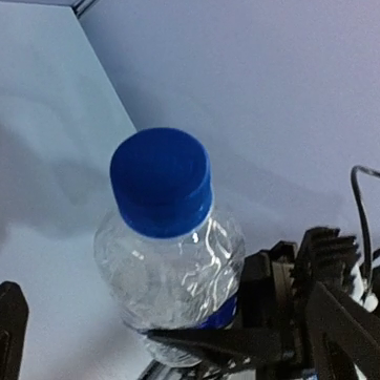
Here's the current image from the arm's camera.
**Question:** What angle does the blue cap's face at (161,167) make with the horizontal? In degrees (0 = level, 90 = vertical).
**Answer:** 54°

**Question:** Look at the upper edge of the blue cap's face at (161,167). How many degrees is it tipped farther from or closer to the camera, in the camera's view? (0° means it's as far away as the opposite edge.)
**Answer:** 32° farther

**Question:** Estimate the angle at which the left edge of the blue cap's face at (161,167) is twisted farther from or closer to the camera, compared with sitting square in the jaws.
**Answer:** 6° farther

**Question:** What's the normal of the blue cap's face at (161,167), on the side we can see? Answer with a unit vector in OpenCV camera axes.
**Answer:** (-0.05, -0.47, -0.88)

